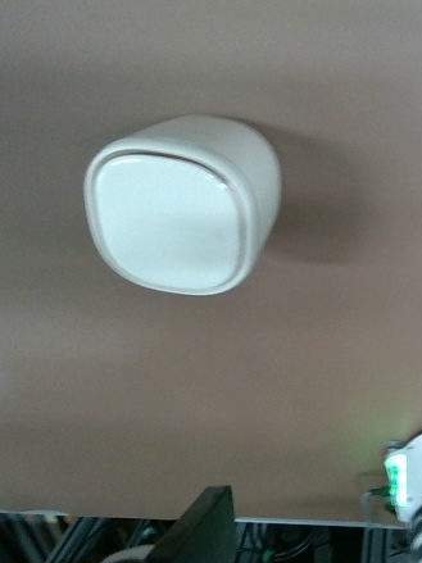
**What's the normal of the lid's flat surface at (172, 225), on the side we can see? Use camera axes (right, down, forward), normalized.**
(-0.33, 0.48, -0.81)

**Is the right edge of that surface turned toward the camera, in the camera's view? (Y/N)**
Y

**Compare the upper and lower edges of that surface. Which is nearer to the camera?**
The upper edge.

